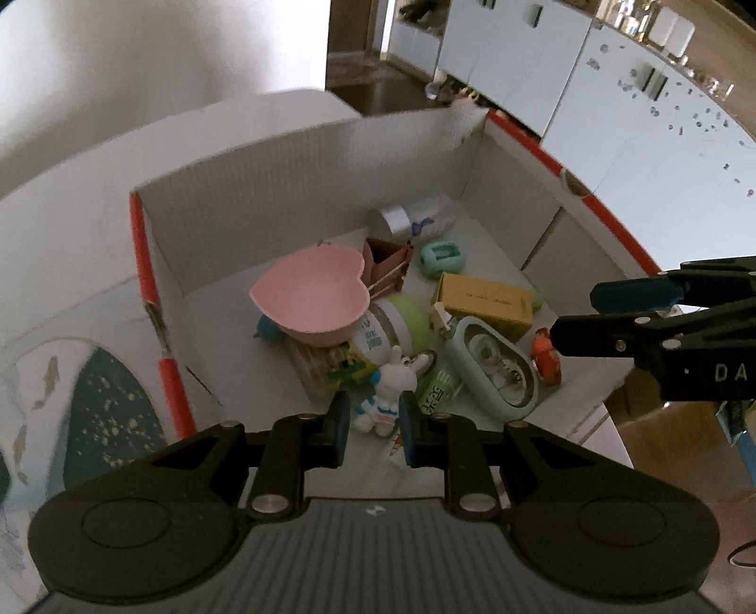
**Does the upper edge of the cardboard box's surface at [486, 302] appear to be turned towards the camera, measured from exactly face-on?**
no

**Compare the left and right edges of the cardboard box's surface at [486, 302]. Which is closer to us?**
the left edge

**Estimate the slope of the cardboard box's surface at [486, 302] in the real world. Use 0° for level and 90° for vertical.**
3°

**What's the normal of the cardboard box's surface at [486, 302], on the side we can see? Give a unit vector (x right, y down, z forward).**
x=0.14, y=-0.56, z=-0.82

